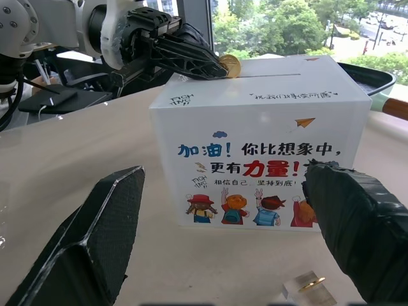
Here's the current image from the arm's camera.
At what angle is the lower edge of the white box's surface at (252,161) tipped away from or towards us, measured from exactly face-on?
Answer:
35° away
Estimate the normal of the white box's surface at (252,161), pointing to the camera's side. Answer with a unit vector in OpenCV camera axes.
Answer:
[-0.16, 0.55, -0.82]
